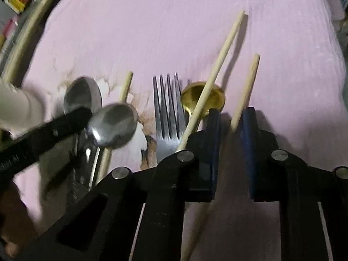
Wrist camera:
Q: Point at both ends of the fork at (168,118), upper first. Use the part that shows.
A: (172,72) and (167,163)
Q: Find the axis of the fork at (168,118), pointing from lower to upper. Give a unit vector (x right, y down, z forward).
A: x=0.05, y=-0.99, z=0.14
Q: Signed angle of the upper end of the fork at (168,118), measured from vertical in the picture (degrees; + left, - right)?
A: -3
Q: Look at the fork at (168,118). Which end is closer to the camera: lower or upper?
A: lower
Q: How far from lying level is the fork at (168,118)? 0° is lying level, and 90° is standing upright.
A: 2°
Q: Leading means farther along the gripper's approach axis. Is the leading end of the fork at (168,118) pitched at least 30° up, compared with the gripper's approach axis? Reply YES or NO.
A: YES
